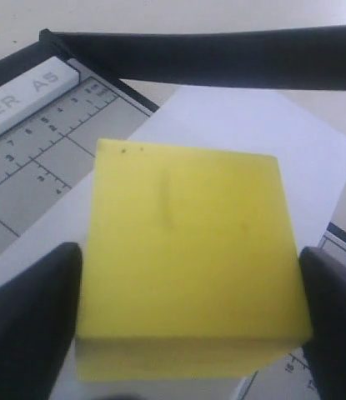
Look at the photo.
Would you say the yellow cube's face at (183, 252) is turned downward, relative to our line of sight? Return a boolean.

false

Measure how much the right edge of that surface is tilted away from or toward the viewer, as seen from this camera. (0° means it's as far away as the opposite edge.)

away by 13 degrees

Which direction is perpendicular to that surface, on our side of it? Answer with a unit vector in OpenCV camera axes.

[0.18, -0.49, -0.85]

